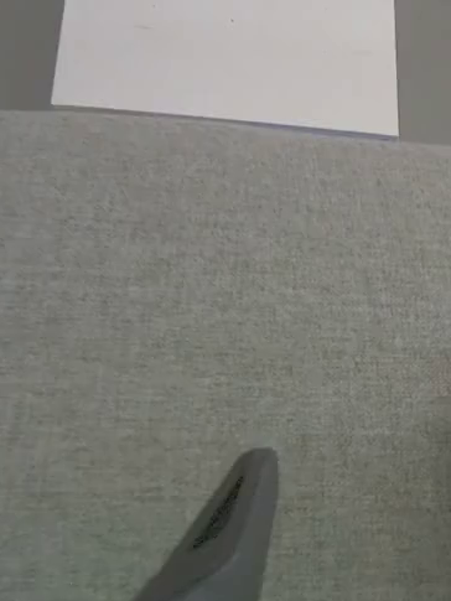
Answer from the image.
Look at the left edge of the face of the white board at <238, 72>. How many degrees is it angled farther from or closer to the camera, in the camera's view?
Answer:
0 degrees
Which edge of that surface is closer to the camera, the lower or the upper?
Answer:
Lower
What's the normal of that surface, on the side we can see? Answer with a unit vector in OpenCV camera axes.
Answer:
x=-0.04, y=-0.29, z=-0.96
